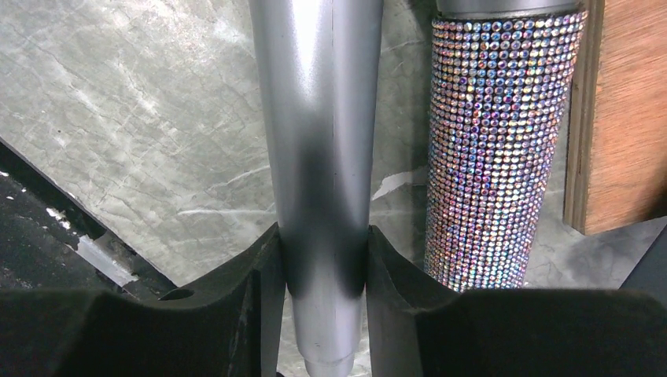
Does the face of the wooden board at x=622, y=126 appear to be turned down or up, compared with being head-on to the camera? Down
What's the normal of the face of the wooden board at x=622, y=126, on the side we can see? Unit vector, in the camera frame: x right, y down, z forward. (0.03, 0.47, -0.88)
